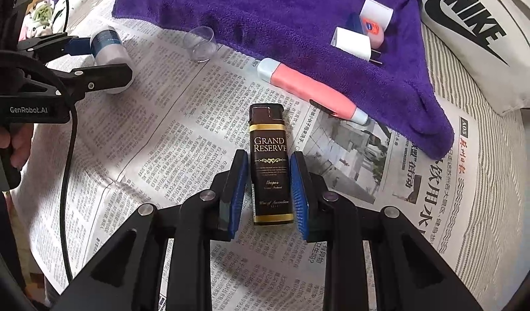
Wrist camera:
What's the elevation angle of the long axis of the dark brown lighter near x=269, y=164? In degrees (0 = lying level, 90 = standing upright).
3°.
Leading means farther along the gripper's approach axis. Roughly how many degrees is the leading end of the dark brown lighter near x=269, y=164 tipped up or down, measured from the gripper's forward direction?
Up by 47°.
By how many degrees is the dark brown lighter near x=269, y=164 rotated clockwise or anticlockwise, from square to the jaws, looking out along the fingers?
Anticlockwise by 2°.
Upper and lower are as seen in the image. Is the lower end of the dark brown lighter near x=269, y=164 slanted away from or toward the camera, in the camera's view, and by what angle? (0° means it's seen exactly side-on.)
Toward the camera by 13°.
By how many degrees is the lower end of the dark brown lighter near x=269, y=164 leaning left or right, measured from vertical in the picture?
Right by 2°.
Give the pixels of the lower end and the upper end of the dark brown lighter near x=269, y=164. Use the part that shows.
x=271, y=224 and x=267, y=103
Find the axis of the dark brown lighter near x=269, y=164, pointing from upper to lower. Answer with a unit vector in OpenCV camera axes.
x=0.02, y=0.97, z=-0.24
